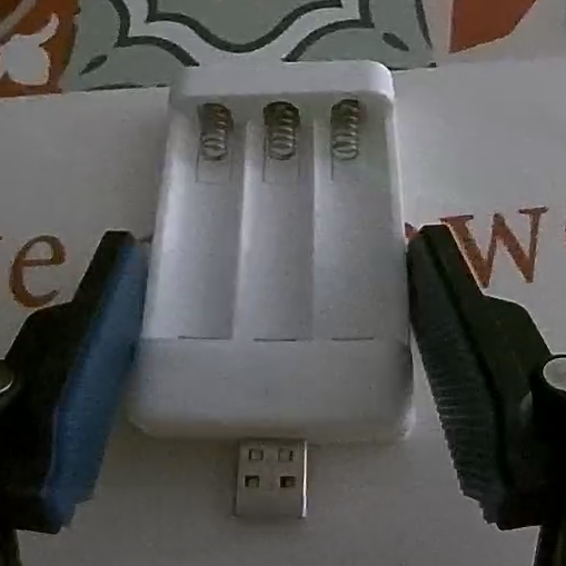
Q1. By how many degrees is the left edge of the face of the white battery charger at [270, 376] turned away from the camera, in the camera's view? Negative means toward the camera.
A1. 5

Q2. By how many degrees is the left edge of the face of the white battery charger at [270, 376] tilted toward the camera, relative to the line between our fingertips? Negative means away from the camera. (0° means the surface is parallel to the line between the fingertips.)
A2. -5

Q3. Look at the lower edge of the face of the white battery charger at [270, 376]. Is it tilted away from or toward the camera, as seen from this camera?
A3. toward the camera

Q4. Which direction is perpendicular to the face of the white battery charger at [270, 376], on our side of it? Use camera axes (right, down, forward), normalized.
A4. x=-0.07, y=-0.46, z=-0.89

